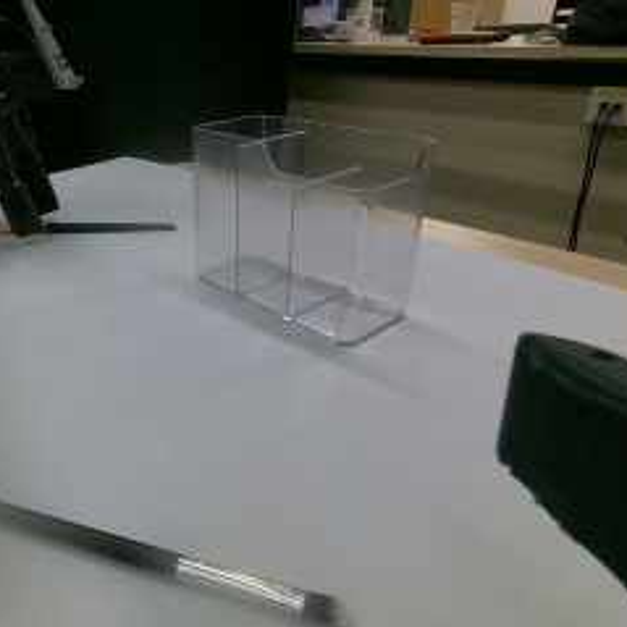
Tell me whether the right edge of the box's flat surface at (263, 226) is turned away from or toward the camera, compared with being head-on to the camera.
toward the camera

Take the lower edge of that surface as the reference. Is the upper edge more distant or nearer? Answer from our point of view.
nearer

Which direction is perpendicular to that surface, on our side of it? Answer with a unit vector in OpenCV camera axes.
x=-0.64, y=0.32, z=-0.70

